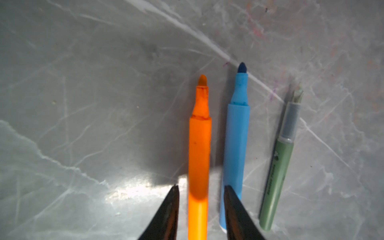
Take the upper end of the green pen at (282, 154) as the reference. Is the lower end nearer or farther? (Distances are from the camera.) farther
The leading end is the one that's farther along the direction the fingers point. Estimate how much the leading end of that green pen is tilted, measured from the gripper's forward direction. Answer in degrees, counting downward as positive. -69
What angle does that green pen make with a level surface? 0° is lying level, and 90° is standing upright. 4 deg
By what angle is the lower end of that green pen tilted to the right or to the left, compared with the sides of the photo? 14 deg left
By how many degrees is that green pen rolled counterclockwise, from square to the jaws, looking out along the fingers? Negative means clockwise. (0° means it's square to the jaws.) -12
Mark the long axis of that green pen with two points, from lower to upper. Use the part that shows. (263, 229) and (299, 84)
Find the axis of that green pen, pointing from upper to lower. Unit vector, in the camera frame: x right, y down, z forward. x=-0.19, y=0.97, z=0.13
